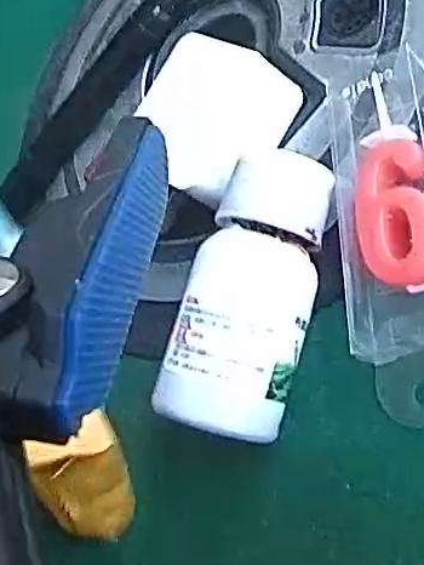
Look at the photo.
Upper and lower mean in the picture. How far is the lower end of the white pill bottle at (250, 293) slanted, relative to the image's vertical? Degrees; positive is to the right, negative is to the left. -17
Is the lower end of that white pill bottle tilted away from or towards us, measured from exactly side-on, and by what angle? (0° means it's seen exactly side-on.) 13 deg towards.
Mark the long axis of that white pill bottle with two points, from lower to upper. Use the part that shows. (206, 432) and (293, 152)
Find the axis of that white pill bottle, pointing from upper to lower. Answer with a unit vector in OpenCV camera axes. (-0.31, 0.93, -0.22)
